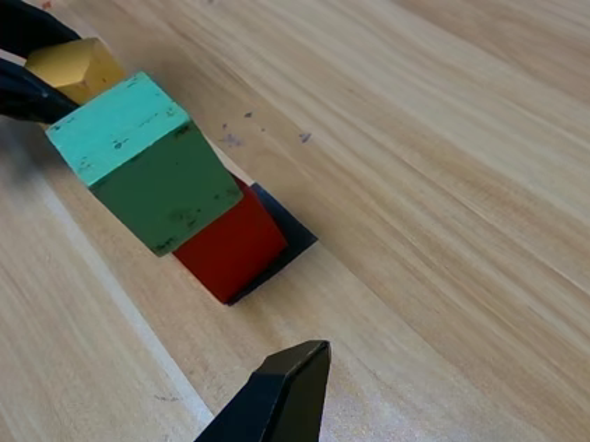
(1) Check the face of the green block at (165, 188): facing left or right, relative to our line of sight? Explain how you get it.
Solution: Normal (right, down, forward): [0.52, 0.46, -0.72]
Result: right
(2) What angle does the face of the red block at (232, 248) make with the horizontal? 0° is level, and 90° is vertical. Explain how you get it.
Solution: Normal (right, down, forward): [0.58, 0.41, -0.70]
Up: [-0.36, -0.63, -0.69]
Result: 89 degrees
